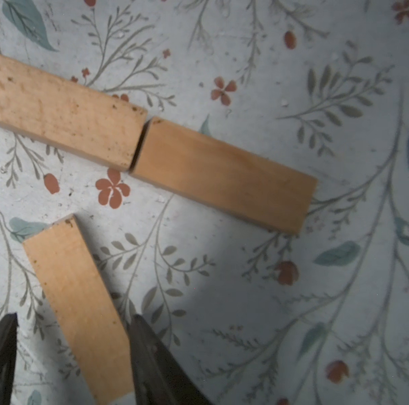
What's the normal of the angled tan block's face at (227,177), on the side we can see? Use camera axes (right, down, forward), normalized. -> [0.50, 0.06, -0.87]
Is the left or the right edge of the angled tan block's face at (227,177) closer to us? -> the left edge
